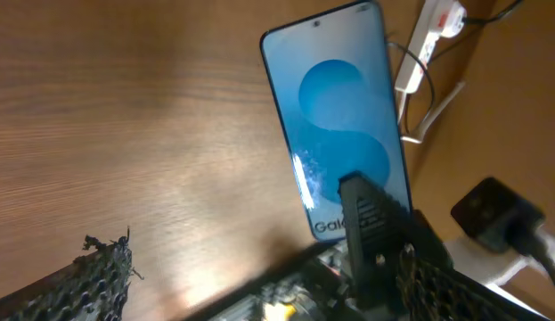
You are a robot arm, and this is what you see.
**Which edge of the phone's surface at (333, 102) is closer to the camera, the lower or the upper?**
upper

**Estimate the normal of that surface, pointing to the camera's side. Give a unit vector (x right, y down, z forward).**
[-0.08, 0.36, -0.93]

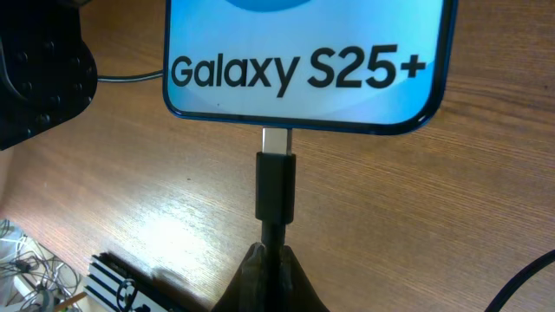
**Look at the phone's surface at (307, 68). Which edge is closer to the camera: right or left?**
right

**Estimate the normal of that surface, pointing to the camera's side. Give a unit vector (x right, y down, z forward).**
[-0.43, 0.08, -0.90]

